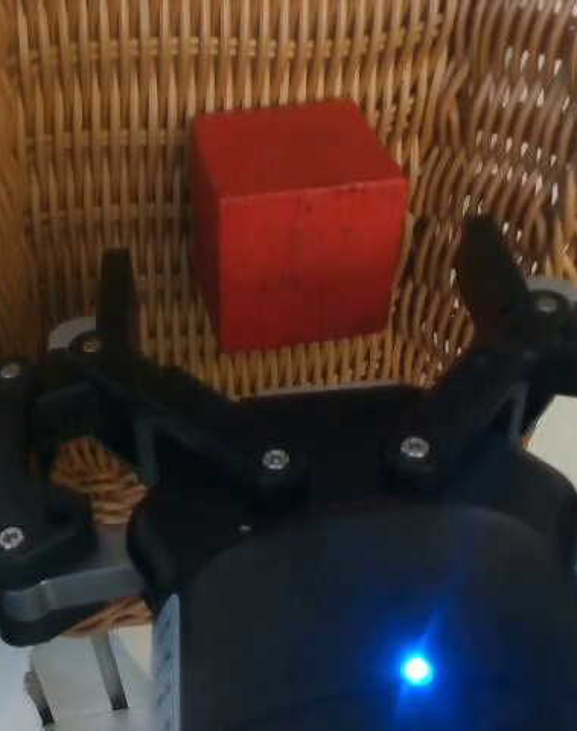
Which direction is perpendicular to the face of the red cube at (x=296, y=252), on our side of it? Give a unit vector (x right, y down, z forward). x=0.20, y=0.65, z=-0.74
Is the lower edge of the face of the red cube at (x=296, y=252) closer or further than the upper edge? further
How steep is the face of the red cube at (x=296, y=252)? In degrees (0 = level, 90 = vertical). 2°
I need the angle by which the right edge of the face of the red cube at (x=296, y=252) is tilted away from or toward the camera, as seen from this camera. away by 14°
